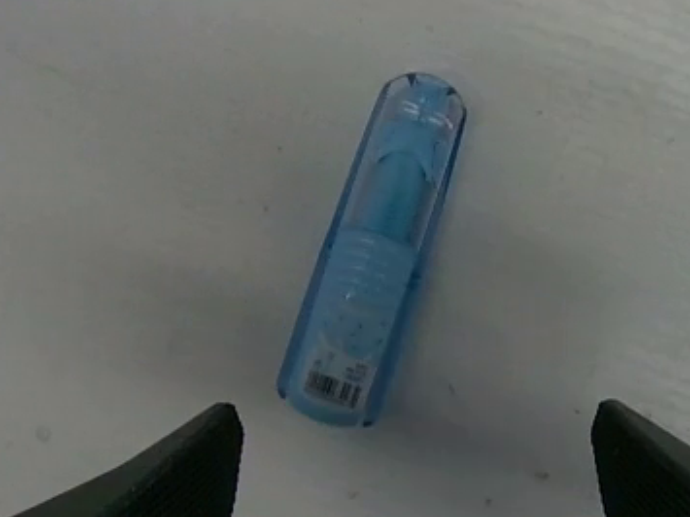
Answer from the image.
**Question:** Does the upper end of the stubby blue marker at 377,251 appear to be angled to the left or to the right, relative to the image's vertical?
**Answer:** To the right.

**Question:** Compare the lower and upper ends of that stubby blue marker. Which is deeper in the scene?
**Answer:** The lower end.

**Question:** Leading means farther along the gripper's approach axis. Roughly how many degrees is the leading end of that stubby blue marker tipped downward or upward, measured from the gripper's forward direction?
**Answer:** Upward by 54 deg.

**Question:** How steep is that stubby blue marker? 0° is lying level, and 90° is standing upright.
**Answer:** 2 deg.

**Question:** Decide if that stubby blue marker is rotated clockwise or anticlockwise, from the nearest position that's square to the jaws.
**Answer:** Clockwise.

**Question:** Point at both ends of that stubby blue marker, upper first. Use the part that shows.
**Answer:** 433,76 and 323,423

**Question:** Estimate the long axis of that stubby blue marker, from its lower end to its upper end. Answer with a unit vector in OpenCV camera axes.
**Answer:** (0.29, -0.94, -0.20)

